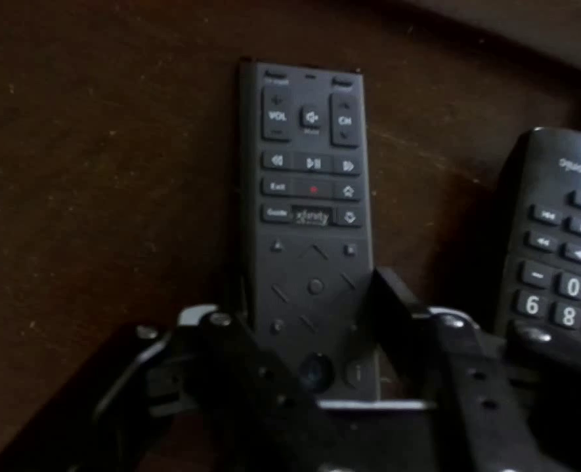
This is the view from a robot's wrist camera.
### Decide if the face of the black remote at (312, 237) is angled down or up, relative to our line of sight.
Up.

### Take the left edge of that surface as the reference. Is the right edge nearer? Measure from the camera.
No.

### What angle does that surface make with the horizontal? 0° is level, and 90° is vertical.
5 deg.

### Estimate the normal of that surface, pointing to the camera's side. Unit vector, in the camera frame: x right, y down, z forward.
x=0.29, y=-0.18, z=-0.94

